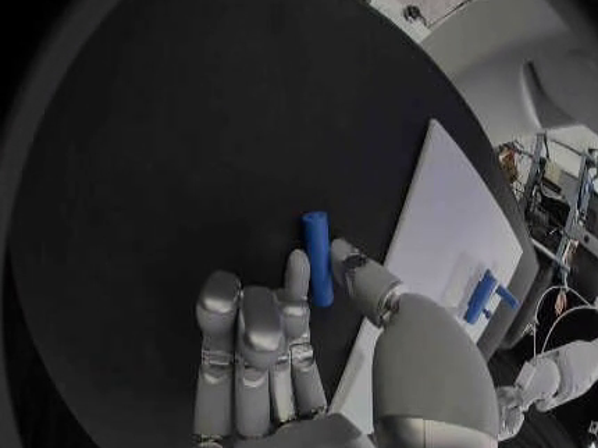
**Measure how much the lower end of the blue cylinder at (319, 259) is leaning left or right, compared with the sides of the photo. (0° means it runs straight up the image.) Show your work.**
Ends: lower (325, 306); upper (313, 211)
Result: 7° right.

